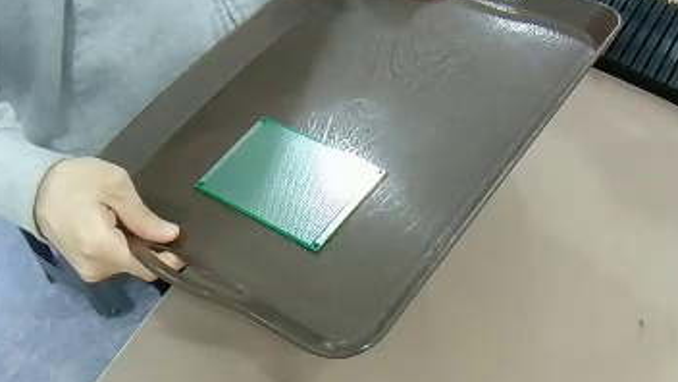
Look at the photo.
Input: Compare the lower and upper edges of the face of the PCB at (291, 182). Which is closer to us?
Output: The lower edge
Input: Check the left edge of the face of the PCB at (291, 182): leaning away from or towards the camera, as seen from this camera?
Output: Away from the camera
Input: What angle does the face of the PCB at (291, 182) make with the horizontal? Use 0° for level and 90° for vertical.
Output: 5 degrees
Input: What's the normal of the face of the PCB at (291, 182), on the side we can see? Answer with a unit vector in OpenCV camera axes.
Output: [-0.18, -0.64, -0.75]
